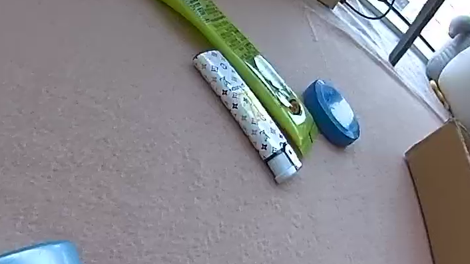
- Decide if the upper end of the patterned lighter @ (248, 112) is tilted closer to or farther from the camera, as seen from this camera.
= Farther from the camera.
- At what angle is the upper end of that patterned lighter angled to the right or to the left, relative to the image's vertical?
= 36 degrees to the left.
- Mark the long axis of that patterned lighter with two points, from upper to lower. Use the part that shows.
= (201, 51) and (291, 175)
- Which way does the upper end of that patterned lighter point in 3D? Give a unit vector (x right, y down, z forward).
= (-0.57, -0.81, 0.16)
